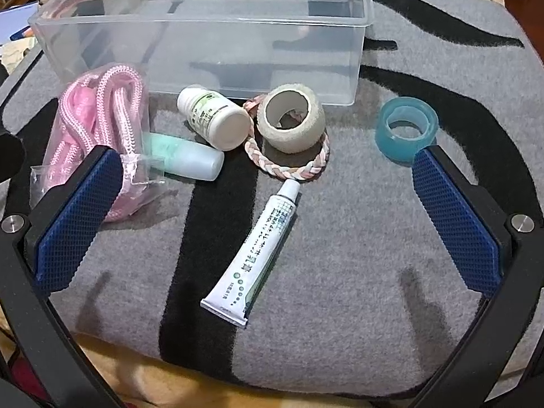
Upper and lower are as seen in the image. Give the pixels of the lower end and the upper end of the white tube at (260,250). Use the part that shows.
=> (222,319) and (296,178)
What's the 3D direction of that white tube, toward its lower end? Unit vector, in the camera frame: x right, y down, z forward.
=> x=-0.42, y=0.85, z=-0.31
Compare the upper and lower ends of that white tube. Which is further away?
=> the upper end
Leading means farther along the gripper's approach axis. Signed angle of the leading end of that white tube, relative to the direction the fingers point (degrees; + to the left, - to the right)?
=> -29
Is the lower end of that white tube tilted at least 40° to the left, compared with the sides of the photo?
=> no
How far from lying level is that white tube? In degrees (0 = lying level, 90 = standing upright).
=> 2°
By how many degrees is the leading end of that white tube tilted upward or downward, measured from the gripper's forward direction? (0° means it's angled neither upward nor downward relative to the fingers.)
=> upward by 31°
